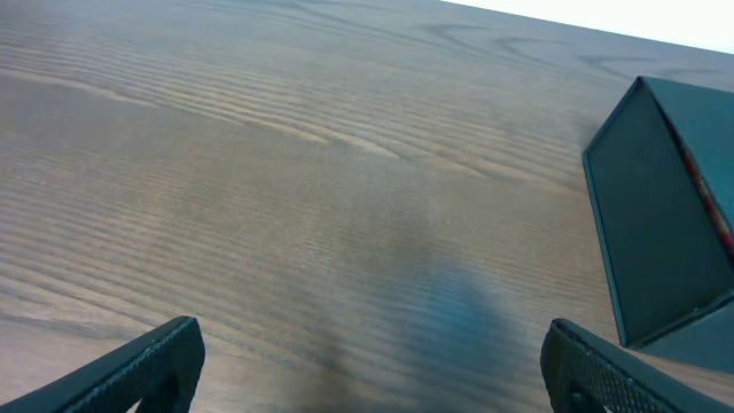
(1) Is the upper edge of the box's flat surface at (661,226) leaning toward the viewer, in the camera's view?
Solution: No.
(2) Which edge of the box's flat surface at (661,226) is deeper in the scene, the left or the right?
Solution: Left.
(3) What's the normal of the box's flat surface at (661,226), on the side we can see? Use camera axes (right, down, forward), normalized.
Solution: x=-0.97, y=-0.22, z=0.07
